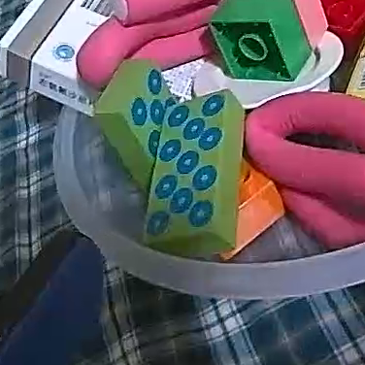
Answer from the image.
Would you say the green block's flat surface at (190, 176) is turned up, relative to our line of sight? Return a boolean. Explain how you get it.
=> Normal (right, down, forward): [-0.55, -0.50, -0.67]
Result: true
